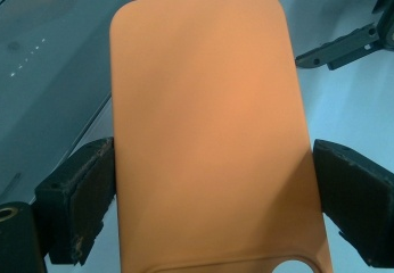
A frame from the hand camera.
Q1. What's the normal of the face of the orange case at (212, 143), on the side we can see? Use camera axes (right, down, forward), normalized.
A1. [0.01, -0.19, -0.98]

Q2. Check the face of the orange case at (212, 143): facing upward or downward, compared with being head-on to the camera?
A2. Upward.

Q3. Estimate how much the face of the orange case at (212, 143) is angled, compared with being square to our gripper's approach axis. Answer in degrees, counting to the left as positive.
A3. 0

